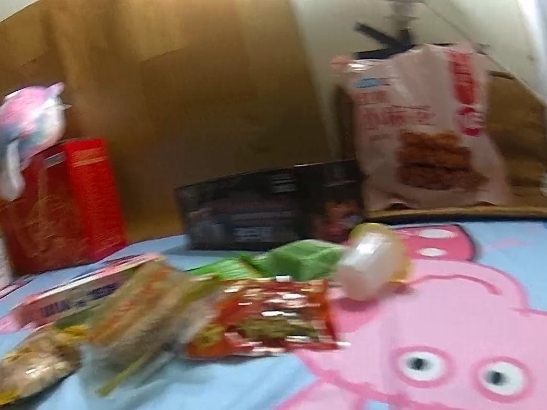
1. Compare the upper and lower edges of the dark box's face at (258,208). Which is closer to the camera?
upper
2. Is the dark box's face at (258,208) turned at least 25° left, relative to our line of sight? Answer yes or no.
no
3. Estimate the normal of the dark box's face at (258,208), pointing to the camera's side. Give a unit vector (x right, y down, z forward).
[-0.24, 0.13, -0.96]
